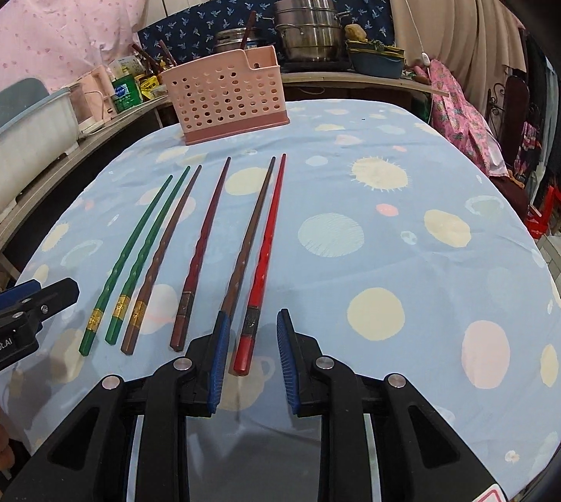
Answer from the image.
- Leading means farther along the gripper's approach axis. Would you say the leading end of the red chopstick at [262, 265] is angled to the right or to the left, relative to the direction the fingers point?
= right
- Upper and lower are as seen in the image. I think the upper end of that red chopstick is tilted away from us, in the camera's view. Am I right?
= yep
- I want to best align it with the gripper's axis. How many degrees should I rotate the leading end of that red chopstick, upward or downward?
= turn it 36° down
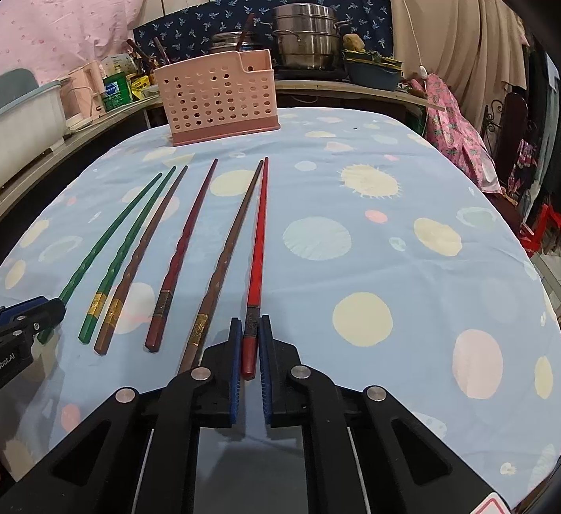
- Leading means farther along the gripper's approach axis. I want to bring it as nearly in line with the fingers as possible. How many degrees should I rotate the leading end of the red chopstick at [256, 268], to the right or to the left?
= turn it 6° left
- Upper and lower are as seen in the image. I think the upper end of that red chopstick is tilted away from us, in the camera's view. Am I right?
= yep
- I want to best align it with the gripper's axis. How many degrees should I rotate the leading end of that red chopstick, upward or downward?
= turn it 33° down
